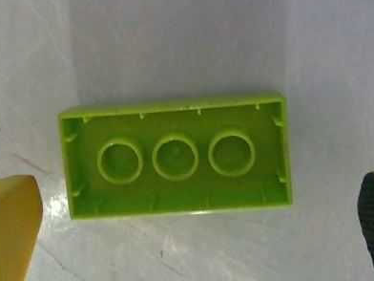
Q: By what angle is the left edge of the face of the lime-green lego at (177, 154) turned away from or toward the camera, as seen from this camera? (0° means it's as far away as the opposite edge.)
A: 6 deg away from the camera
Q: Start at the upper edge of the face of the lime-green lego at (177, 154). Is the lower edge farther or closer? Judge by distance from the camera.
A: Farther
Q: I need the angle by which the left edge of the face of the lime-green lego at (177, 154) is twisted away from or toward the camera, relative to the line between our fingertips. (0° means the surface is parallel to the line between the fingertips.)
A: 2 deg away from the camera
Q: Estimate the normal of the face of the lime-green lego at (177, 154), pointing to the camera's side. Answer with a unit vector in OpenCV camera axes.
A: [-0.07, 0.28, -0.96]
